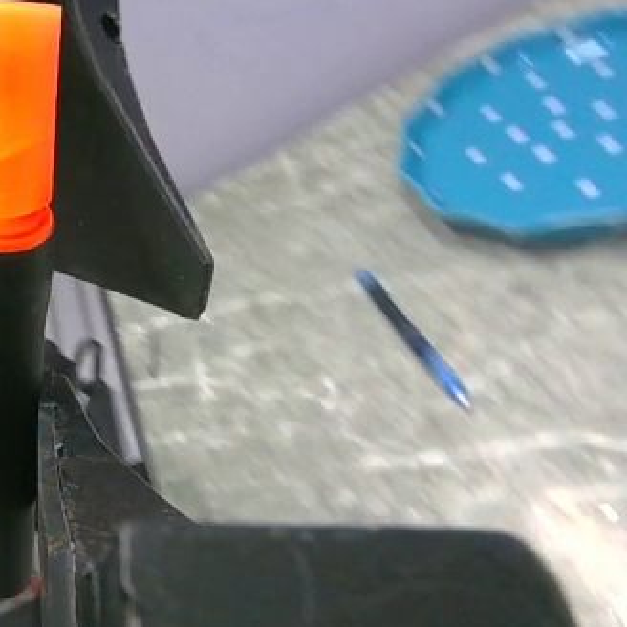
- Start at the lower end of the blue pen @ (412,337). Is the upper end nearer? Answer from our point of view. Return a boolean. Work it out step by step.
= Ends: upper (358,271); lower (470,407)
Axis, lower to upper (right, down, forward): [-0.40, -0.61, 0.68]
Result: False
